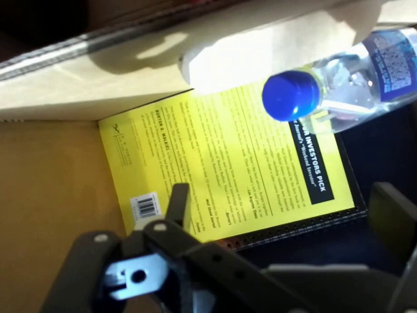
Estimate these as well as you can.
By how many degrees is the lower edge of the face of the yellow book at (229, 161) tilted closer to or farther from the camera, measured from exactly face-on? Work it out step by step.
Normal (right, down, forward): [-0.19, 0.00, -0.98]
Result: 1 deg farther
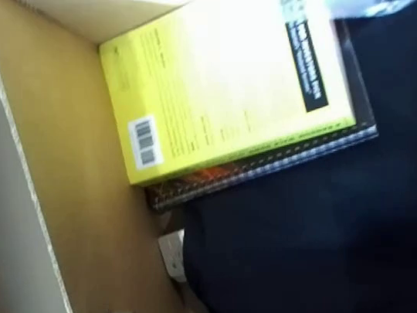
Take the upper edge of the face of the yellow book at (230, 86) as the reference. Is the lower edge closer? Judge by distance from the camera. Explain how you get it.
Normal (right, down, forward): [-0.35, -0.14, -0.93]
Result: Yes
